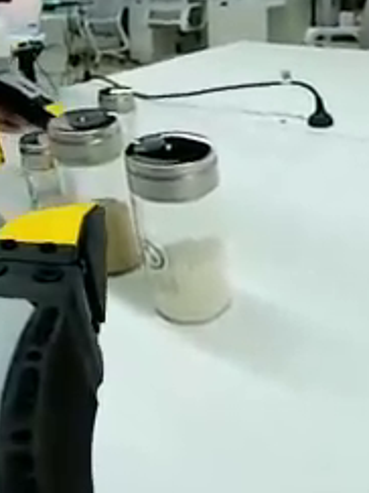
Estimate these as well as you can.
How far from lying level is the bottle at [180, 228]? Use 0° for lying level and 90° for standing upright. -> 88 deg
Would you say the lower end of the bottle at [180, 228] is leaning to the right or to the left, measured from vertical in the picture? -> right
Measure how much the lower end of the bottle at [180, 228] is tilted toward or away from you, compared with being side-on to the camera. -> away by 34 deg
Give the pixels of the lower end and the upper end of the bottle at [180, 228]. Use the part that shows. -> [199, 322] and [166, 132]
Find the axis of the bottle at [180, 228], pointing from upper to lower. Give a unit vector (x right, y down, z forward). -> (0.12, 0.82, 0.57)
